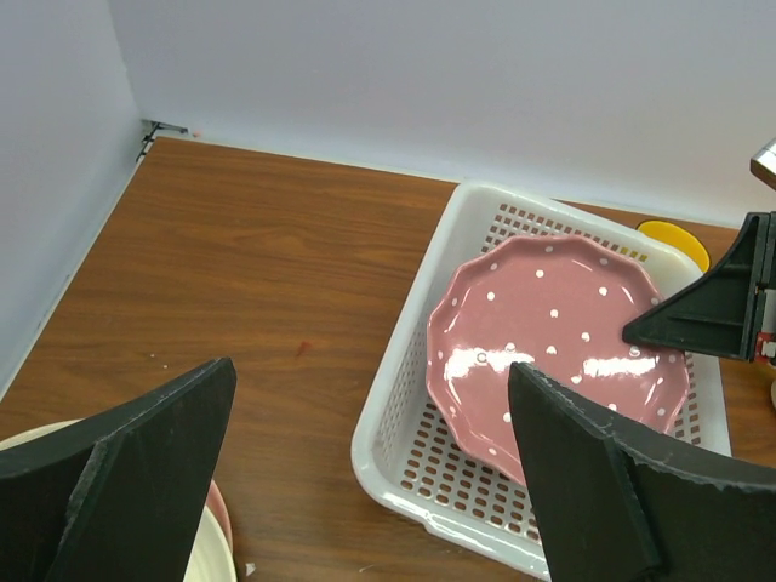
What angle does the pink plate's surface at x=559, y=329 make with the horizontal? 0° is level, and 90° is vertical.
28°
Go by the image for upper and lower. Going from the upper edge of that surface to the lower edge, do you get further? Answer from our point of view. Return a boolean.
False
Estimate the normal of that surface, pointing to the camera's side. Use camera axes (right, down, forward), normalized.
[-0.13, -0.27, -0.95]
